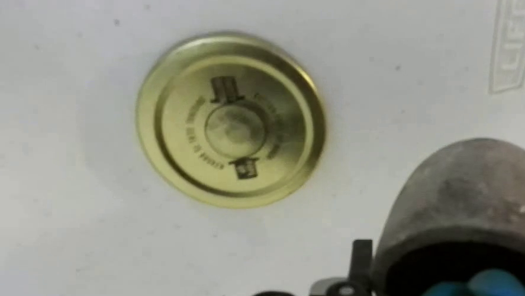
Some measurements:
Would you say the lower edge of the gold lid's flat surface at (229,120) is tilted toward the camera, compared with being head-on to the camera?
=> Nope
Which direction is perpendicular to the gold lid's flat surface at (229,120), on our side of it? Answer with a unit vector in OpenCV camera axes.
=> x=0.02, y=0.41, z=-0.91
